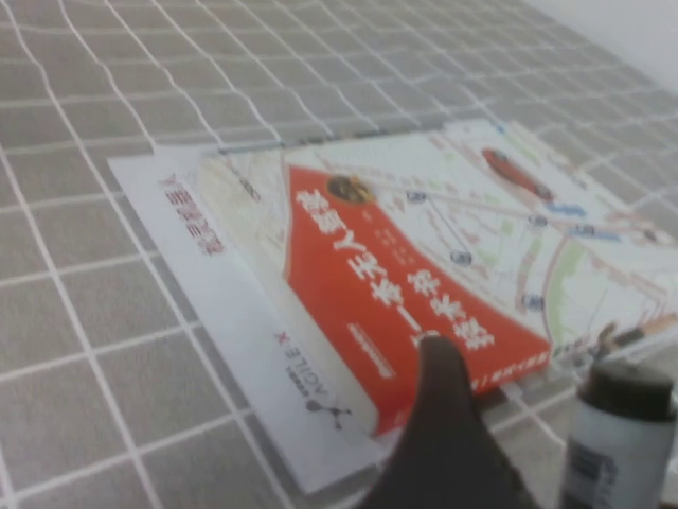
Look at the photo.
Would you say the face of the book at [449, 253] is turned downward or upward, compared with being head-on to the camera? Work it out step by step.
Normal (right, down, forward): (0.24, -0.75, -0.61)
Result: upward
